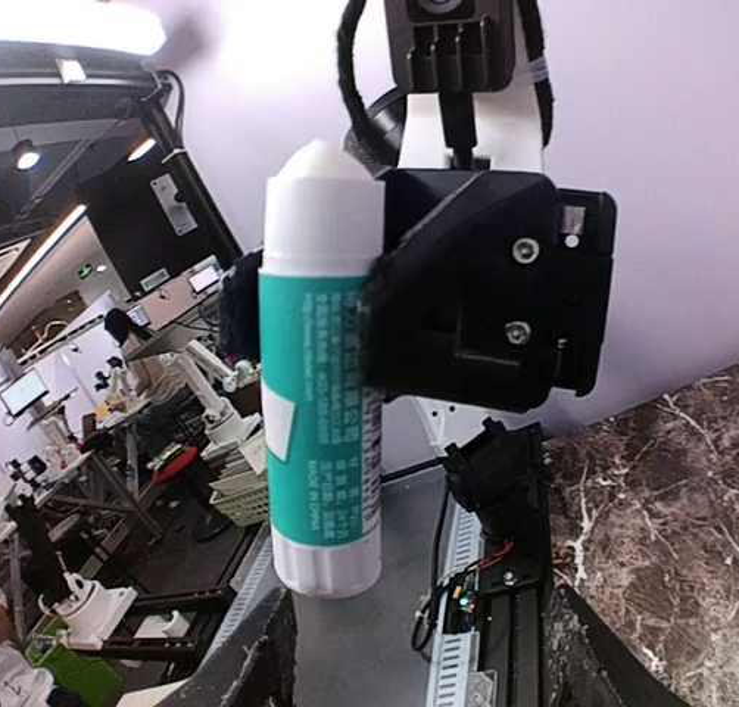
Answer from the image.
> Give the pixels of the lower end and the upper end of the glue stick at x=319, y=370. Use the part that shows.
x=331, y=598 and x=320, y=142
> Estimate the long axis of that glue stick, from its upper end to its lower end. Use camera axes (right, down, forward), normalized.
x=0.00, y=0.97, z=0.23
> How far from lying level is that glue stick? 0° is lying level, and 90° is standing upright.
61°.
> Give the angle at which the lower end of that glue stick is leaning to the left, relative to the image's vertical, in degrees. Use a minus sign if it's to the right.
-1
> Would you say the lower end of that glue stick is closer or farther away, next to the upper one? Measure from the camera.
Farther away.
